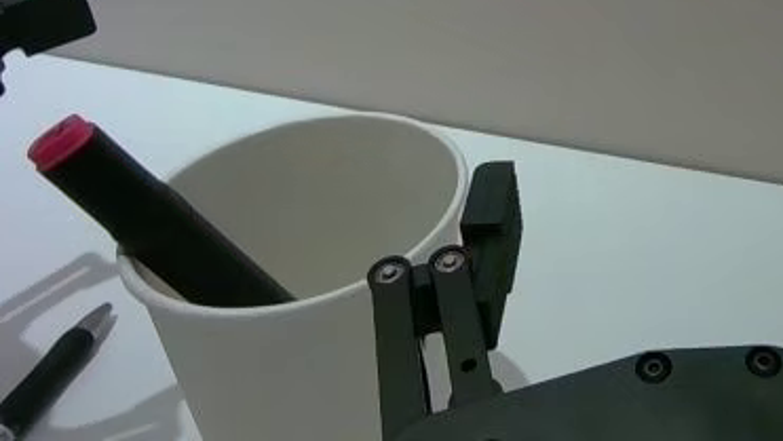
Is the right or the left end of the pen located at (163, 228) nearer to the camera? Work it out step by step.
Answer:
Ends: left (45, 133); right (274, 319)
Axis, right to left (right, down, forward): [-0.64, -0.62, -0.46]
Result: The left end.
